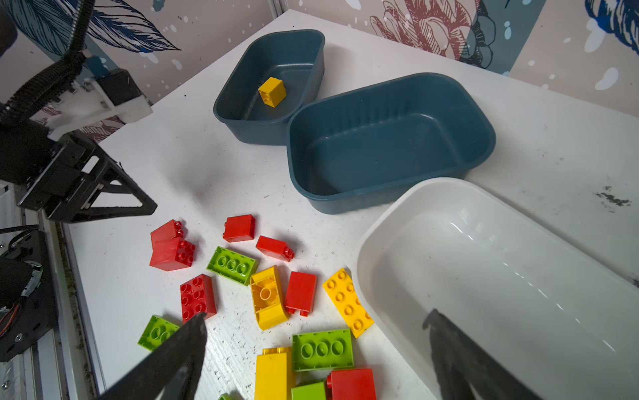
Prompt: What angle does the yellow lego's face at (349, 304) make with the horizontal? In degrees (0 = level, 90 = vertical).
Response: 1 deg

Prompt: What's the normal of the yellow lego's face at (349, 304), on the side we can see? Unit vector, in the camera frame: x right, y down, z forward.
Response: (-0.18, -0.50, -0.85)

